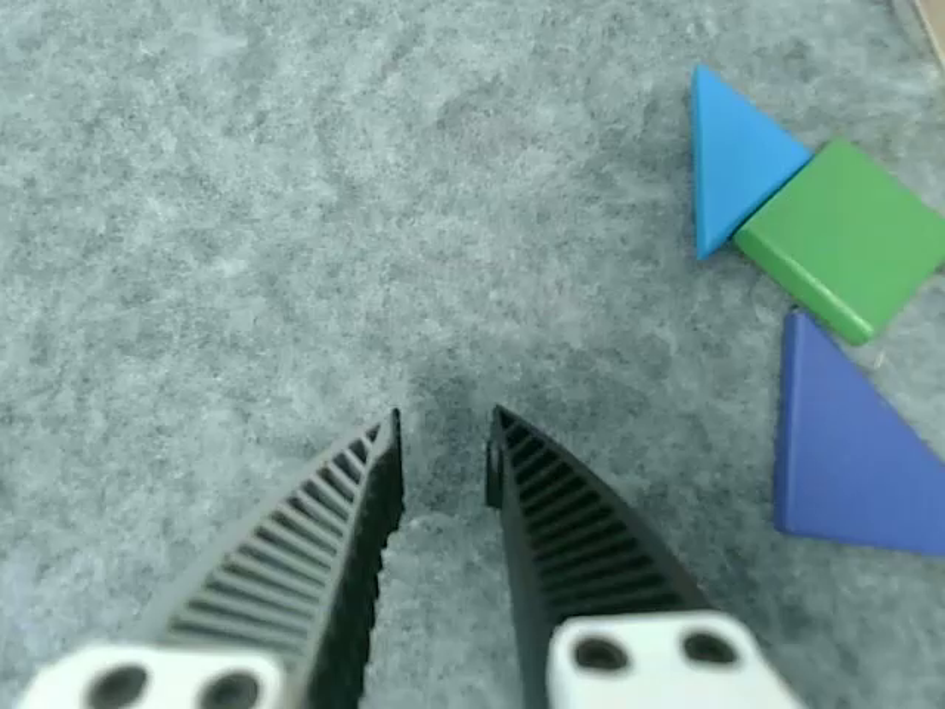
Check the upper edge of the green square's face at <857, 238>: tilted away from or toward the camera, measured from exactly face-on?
Away
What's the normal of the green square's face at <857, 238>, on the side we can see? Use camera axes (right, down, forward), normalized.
x=0.00, y=-0.26, z=-0.96
